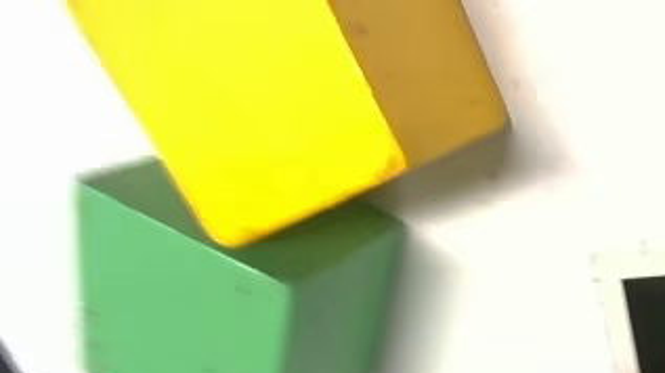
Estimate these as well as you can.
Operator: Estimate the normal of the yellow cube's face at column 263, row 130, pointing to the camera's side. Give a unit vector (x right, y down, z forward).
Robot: [-0.52, 0.28, -0.80]
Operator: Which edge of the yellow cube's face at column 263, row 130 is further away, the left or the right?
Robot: Left.
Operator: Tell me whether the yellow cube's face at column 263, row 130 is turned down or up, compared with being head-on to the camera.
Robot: Down.
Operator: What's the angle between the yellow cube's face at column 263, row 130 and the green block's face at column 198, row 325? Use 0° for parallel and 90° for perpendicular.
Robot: 4°.
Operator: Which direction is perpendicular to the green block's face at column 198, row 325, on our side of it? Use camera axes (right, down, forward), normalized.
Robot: [-0.49, 0.23, -0.84]
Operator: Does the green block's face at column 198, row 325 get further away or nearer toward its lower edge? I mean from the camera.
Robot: Further away.
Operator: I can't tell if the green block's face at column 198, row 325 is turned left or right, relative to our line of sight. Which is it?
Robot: Left.
